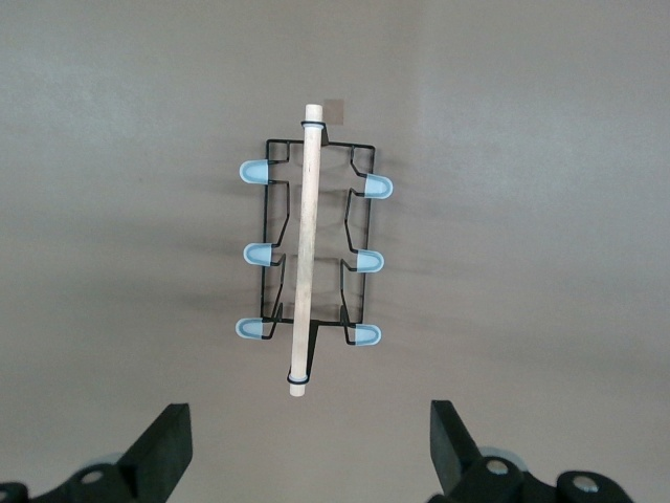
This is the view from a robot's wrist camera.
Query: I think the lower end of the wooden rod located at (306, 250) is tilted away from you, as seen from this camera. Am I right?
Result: Yes.
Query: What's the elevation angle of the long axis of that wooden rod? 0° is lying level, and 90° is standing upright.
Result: 0°.
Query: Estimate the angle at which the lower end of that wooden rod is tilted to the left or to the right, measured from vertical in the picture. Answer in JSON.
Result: {"direction": "left", "degrees": 4}
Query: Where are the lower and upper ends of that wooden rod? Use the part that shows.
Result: (297, 396) and (315, 104)
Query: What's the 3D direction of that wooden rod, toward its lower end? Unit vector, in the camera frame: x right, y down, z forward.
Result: (-0.08, 0.98, 0.17)
